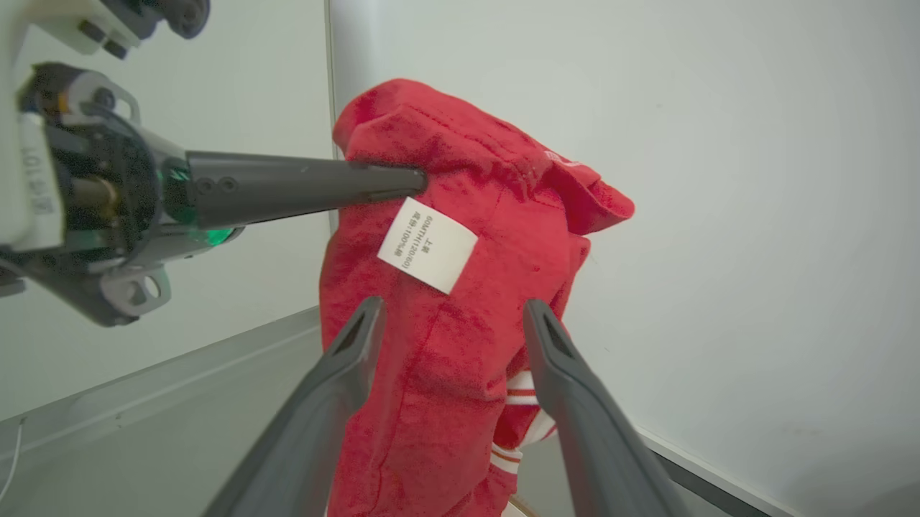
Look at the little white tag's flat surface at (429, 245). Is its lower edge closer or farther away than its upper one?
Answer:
closer
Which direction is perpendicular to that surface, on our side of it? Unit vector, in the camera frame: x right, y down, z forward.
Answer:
[0.23, -0.10, -0.97]
